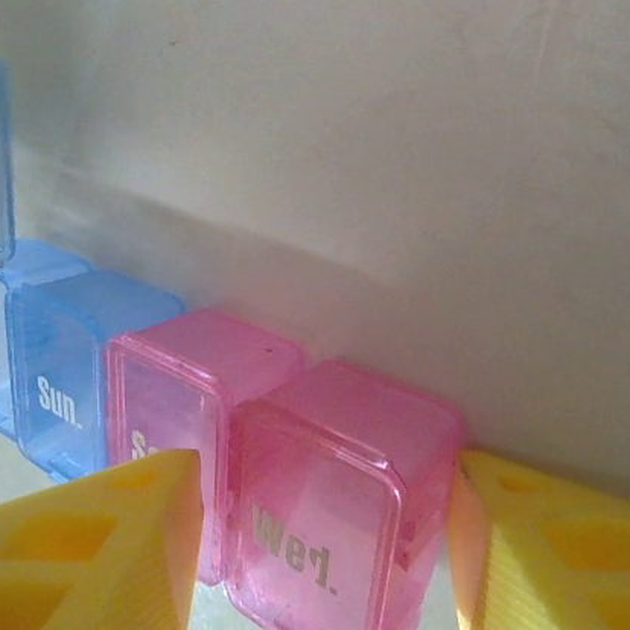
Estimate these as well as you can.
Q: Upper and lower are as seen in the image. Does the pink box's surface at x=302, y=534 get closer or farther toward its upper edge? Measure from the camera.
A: Closer.
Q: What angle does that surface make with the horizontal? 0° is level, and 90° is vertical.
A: 1°.
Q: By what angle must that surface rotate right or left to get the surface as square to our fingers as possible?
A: Turn it right by 33°.
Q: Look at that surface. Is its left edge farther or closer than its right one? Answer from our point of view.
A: Farther.
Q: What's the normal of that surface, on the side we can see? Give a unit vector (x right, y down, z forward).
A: [-0.55, 0.30, -0.78]
